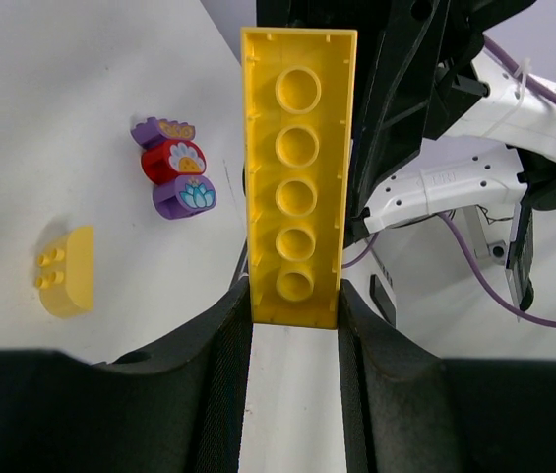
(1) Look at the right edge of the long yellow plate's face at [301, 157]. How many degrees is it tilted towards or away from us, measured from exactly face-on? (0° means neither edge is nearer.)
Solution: Towards by 4°.
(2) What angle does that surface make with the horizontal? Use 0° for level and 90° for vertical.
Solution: 76°.
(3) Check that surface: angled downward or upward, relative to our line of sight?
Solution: Down.
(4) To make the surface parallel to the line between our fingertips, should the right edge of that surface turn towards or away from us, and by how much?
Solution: Turn it away from us by 2°.
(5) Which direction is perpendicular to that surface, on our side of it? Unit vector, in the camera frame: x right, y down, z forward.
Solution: [-0.12, 0.37, -0.92]
